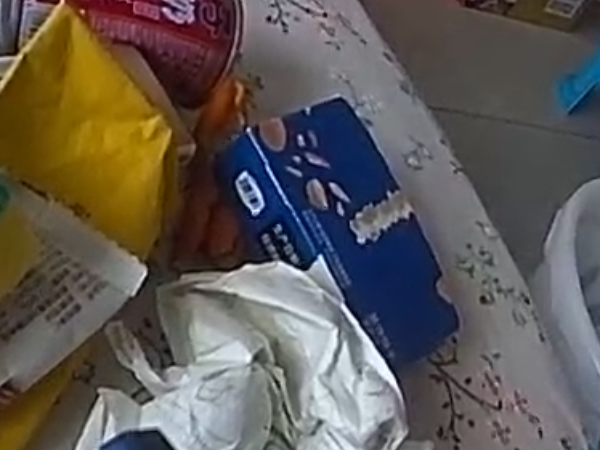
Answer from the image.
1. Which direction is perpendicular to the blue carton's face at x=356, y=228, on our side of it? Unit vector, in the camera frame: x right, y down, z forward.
x=0.62, y=-0.45, z=-0.64
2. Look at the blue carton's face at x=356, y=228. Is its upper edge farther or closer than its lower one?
Farther.
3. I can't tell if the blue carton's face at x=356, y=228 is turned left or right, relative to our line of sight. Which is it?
Right.
